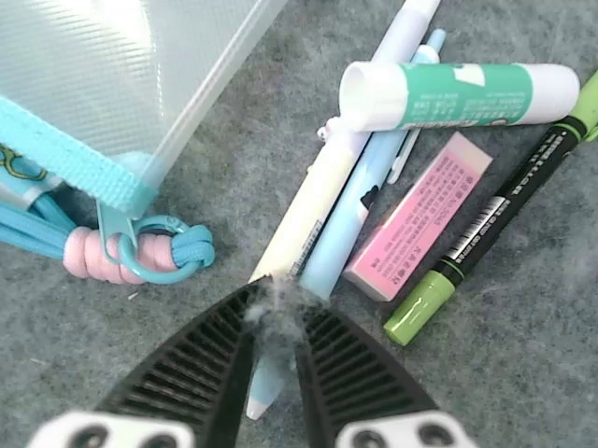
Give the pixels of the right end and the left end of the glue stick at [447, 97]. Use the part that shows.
[578, 94] and [335, 99]
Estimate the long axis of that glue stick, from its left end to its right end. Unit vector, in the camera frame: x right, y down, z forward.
(0.95, -0.11, 0.29)
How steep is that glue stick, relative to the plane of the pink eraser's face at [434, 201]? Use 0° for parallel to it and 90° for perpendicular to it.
12 deg.
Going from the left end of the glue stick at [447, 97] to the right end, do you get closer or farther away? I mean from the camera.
Farther away.
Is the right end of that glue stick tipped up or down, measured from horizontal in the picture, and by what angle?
1 deg up.
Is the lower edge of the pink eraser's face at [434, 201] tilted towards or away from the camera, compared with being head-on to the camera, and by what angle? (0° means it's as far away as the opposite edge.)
8 deg towards.
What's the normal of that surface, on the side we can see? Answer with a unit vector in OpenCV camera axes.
(0.06, -0.08, -0.99)
